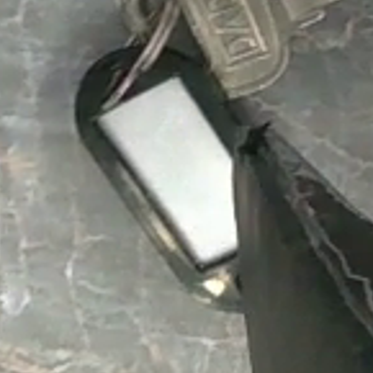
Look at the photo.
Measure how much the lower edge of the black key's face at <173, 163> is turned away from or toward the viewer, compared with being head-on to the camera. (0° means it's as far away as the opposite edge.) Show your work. Normal (right, down, forward): (-0.09, 0.40, -0.91)
Result: 23 deg away.
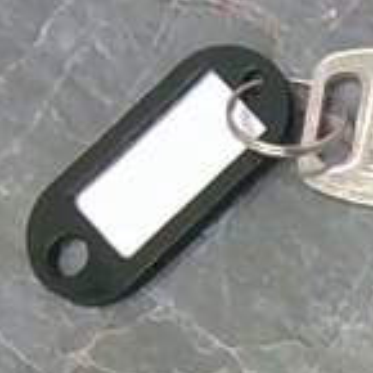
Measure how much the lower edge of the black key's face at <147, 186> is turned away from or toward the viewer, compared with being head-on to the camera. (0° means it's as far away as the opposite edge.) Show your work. Normal (right, down, forward): (-0.44, -0.39, -0.81)
Result: 26 deg toward.
